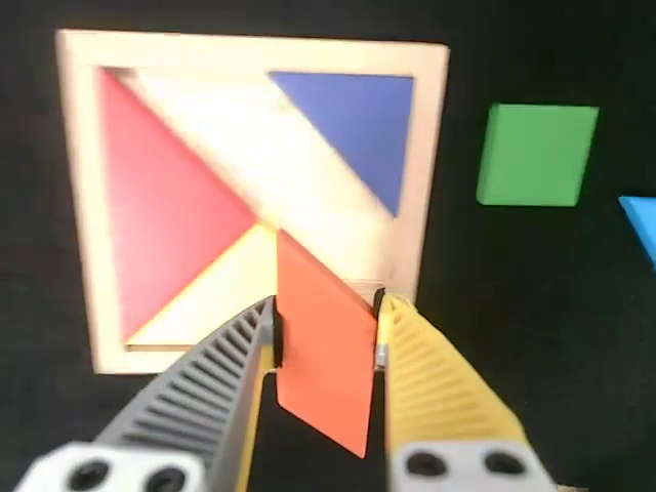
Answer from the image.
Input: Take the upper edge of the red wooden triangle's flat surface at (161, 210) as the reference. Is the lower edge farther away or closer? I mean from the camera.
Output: farther away
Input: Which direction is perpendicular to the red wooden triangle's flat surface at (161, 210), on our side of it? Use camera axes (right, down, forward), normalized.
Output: [0.07, 0.33, -0.94]
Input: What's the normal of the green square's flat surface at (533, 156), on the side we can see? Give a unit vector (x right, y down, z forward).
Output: [0.08, 0.33, -0.94]
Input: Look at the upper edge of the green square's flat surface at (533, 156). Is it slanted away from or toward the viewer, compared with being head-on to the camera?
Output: toward
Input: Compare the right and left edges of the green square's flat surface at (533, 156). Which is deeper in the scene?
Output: the right edge
